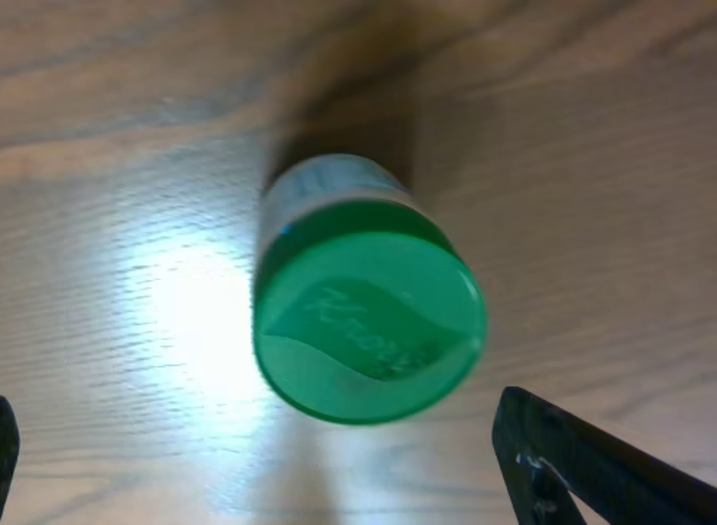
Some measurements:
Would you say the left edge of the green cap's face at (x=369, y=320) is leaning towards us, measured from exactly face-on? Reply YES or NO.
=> YES
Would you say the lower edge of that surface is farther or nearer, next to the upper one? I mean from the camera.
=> farther
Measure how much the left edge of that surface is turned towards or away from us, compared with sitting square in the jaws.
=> away by 3 degrees
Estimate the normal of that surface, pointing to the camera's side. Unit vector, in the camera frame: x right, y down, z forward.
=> (0.15, 0.40, -0.91)
